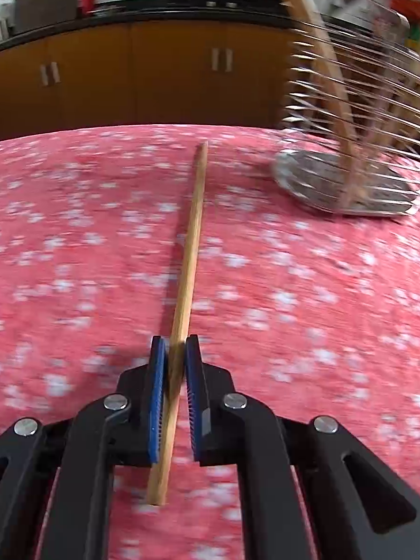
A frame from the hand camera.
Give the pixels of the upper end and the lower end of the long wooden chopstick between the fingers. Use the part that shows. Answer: <204, 141> and <156, 505>
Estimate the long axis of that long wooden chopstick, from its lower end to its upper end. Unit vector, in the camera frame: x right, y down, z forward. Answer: x=0.05, y=-0.80, z=0.60
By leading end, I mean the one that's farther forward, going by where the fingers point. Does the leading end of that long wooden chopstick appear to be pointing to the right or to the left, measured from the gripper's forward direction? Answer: right
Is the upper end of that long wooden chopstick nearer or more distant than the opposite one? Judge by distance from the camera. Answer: more distant
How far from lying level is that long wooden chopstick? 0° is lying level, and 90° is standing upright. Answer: 0 degrees
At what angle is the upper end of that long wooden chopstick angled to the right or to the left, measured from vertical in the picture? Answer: 7 degrees right
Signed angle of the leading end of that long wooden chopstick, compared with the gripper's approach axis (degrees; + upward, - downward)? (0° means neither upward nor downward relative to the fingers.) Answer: 37
